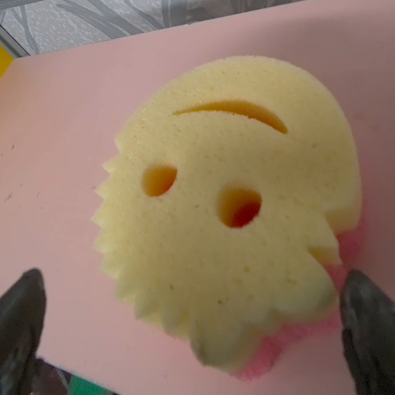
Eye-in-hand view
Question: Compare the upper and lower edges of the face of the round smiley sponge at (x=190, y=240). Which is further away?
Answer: The upper edge.

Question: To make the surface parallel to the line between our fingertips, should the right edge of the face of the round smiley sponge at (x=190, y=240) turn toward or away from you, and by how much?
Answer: Turn it 20° away from me.

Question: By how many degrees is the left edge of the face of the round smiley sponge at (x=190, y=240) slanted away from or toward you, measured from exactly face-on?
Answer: 20° away from me.

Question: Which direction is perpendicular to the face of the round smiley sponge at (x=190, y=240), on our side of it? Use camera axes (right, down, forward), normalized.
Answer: x=-0.31, y=-0.39, z=-0.87

